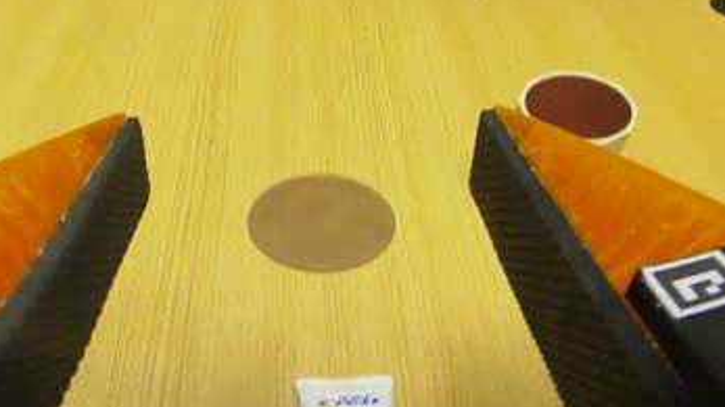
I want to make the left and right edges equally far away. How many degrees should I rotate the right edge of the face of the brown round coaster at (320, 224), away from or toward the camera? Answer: Turn it 4° toward the camera.
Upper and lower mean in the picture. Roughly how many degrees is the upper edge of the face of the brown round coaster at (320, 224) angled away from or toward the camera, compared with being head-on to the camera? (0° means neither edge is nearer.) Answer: 36° away from the camera.
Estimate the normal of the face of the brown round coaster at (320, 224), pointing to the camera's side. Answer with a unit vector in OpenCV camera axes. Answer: x=0.10, y=-0.61, z=-0.79
